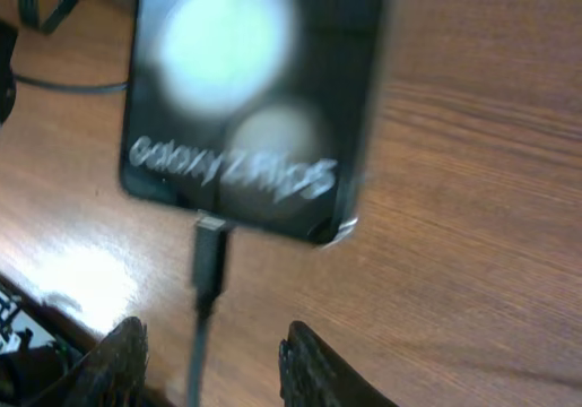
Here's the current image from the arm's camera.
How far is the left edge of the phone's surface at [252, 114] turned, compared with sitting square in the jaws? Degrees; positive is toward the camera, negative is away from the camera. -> -30
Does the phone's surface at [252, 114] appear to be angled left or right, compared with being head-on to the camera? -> Left.
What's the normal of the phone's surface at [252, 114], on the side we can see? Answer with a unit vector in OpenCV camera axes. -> [-0.32, 0.03, -0.95]
